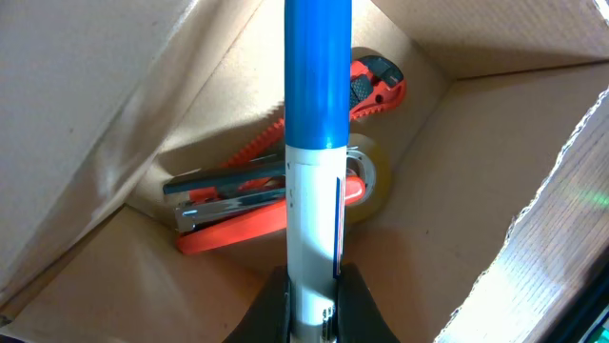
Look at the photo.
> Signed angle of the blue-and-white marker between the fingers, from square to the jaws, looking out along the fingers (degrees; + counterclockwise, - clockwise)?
1
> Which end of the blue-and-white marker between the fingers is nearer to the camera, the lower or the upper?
The upper end
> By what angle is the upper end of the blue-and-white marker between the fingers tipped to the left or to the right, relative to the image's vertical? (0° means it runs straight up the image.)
0 deg
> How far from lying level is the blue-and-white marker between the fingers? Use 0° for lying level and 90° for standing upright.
2 deg
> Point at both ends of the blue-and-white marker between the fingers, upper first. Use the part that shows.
x=316, y=0 and x=314, y=341
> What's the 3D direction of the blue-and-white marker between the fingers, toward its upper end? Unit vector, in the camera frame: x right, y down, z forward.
(0.00, -0.97, -0.23)
